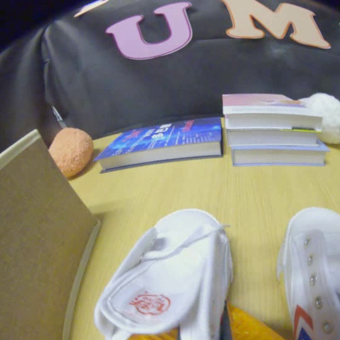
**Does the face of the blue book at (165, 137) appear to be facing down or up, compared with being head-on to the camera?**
up

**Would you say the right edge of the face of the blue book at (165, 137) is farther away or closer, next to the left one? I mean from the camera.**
closer

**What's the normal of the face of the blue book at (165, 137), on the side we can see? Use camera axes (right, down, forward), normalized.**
(-0.26, -0.83, -0.50)

